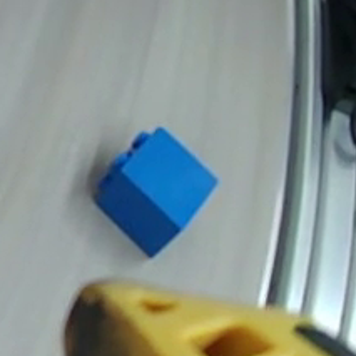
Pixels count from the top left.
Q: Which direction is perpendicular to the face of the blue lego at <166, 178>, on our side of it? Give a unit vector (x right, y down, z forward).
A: (0.46, -0.36, -0.81)
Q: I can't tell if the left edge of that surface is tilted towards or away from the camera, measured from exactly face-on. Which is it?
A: Towards the camera.
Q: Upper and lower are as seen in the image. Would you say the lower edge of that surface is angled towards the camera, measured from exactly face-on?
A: Yes.
